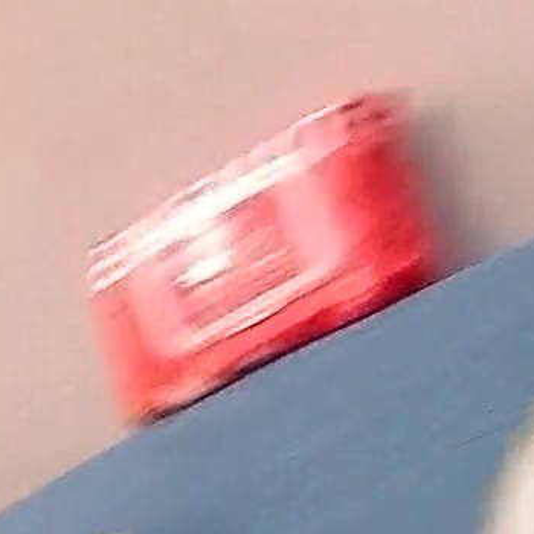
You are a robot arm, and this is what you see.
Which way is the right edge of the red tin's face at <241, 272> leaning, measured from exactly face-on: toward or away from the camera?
toward the camera
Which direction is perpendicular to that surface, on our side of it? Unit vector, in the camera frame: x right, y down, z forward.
(-0.51, -0.11, -0.85)
